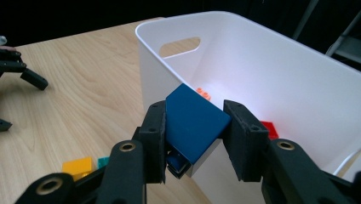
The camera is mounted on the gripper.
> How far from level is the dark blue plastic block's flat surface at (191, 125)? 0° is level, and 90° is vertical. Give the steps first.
Normal (right, down, forward): x=-0.06, y=-0.54, z=-0.84
Up: x=0.10, y=-0.71, z=-0.70
Result: 16 degrees
